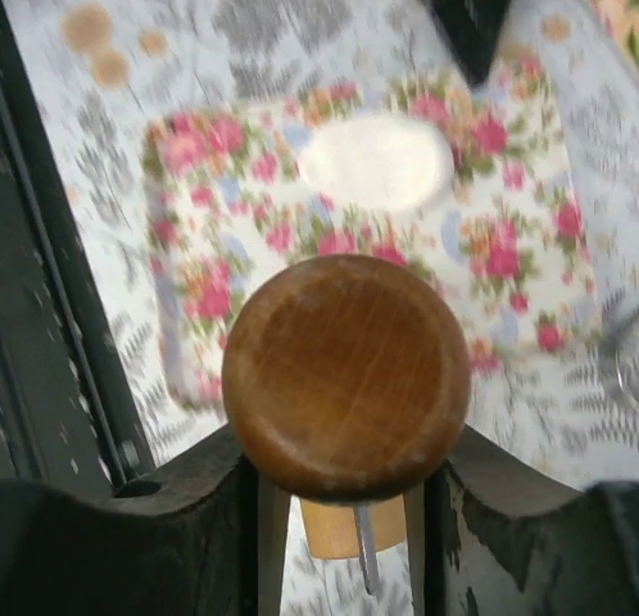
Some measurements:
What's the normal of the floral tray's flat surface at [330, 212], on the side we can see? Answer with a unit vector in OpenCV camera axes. x=-0.12, y=-0.14, z=-0.98
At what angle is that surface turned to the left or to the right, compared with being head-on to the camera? to the left by 6 degrees
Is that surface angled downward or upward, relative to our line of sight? upward
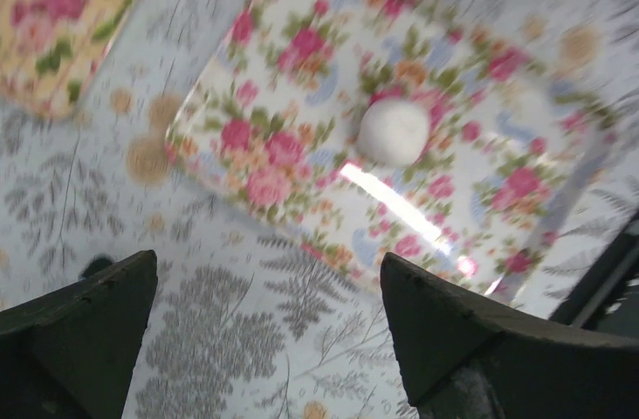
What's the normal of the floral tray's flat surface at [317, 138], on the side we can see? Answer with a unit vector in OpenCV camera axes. x=0.09, y=0.02, z=-1.00
